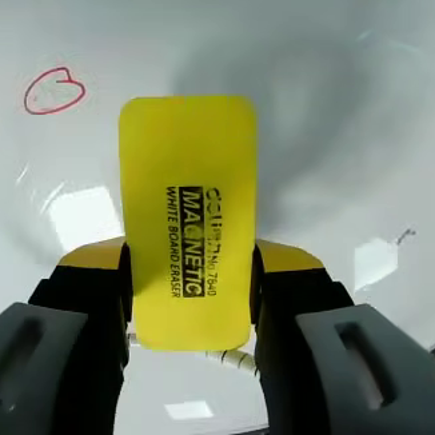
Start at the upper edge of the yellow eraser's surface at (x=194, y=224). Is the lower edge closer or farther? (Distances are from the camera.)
Farther.
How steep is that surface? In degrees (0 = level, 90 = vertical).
6 deg.
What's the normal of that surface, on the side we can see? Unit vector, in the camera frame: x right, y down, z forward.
x=0.07, y=0.29, z=-0.95
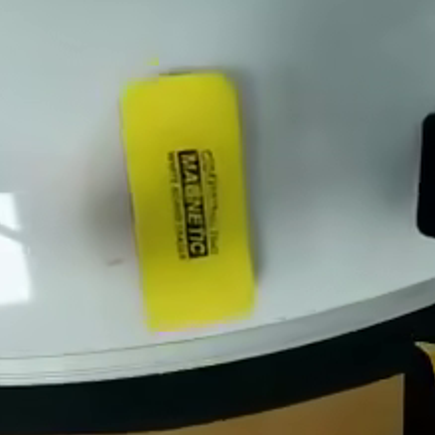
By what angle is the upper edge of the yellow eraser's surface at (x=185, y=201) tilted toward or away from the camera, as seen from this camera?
Toward the camera by 7 deg.
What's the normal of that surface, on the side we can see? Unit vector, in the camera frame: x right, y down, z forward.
x=0.18, y=0.16, z=-0.97
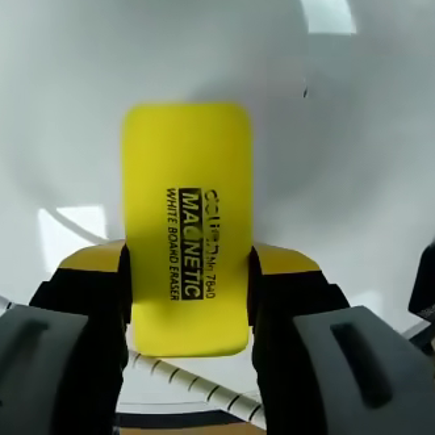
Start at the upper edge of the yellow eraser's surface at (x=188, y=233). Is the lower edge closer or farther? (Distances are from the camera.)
Farther.
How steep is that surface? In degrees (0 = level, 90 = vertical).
3 deg.
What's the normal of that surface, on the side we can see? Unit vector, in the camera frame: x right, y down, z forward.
x=0.09, y=0.15, z=-0.98
